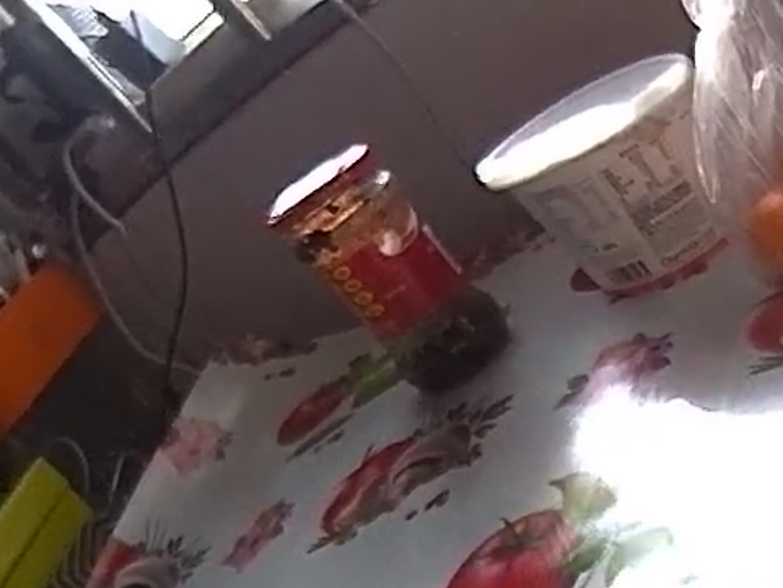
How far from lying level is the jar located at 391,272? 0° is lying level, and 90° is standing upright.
89°

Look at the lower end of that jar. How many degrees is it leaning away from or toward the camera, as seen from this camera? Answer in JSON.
{"direction": "away", "degrees": 14}

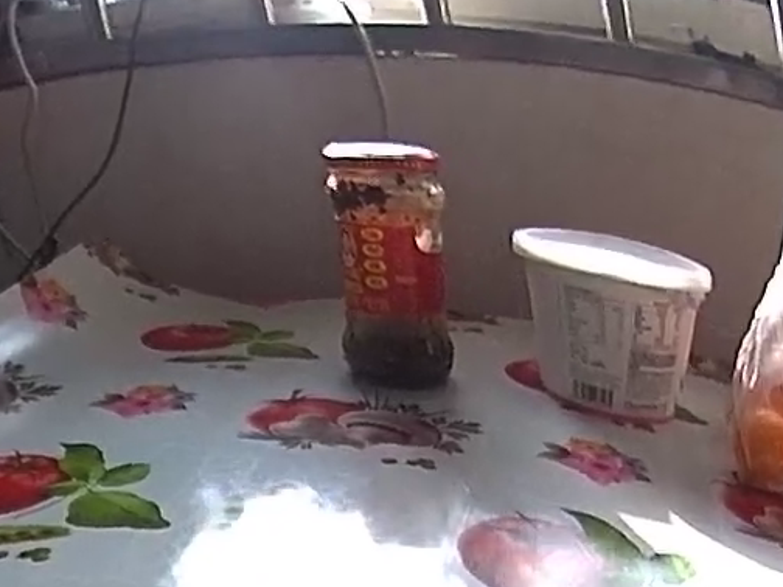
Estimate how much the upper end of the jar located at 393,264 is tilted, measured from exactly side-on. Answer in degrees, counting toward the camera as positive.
12

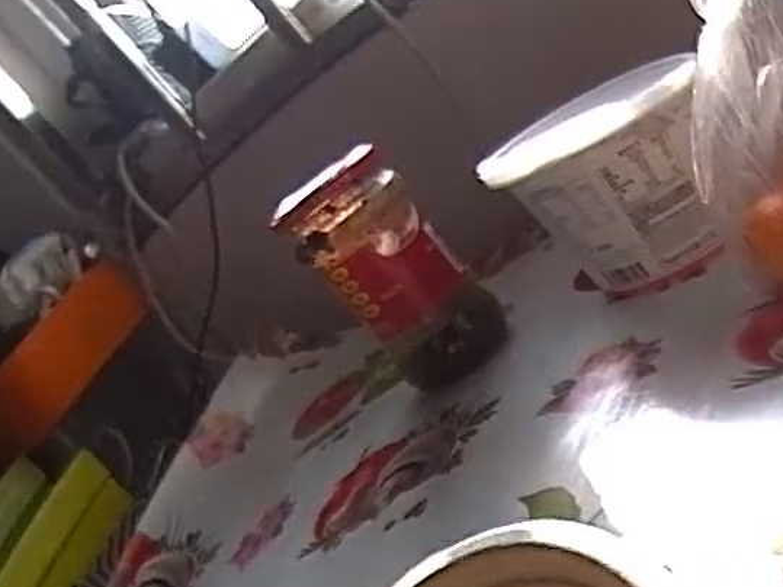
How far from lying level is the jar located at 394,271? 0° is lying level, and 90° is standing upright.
89°

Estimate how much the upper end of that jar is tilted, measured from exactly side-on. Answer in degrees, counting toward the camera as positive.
11

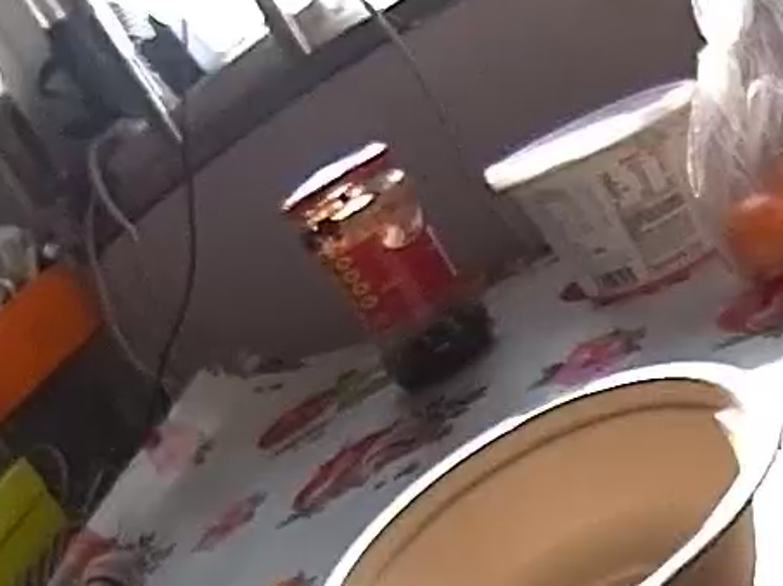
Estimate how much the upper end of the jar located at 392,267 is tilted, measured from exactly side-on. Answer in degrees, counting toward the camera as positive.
8

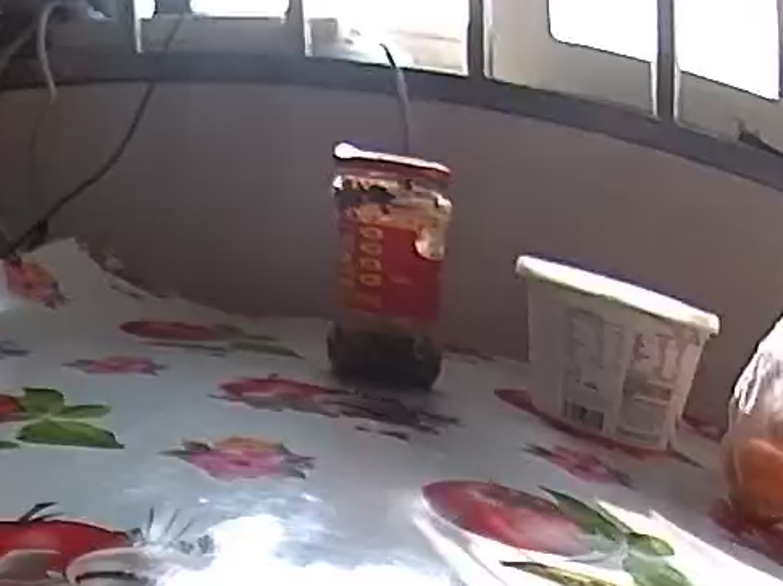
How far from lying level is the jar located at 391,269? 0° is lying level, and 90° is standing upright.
89°

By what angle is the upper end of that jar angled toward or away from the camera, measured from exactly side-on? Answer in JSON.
{"direction": "toward", "degrees": 5}

